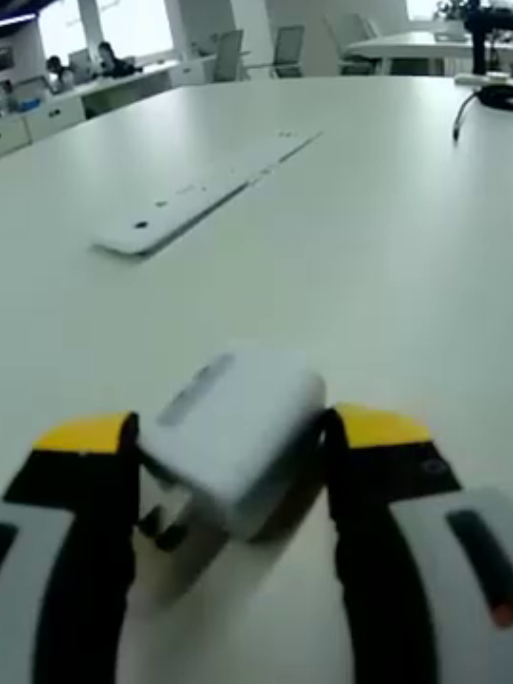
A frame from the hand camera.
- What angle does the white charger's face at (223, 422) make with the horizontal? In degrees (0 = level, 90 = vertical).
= 0 deg.
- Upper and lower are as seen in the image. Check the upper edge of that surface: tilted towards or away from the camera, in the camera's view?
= Away.
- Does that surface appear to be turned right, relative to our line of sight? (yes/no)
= No.
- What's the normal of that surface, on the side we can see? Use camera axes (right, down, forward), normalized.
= x=-0.13, y=-0.71, z=-0.69
